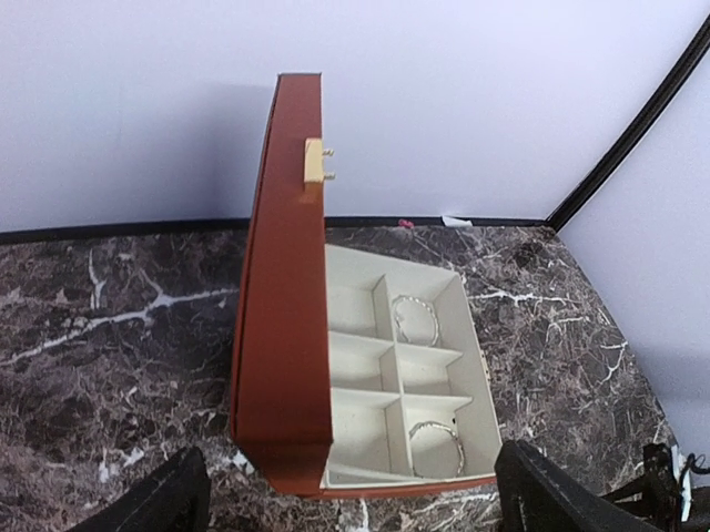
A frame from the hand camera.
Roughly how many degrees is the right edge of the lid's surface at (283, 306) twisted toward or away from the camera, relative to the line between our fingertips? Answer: 6 deg away
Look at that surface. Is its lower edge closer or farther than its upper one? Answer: closer
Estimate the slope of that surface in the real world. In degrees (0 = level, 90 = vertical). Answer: 16 deg
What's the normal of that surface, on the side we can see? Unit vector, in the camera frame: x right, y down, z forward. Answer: (0.11, -0.63, -0.77)
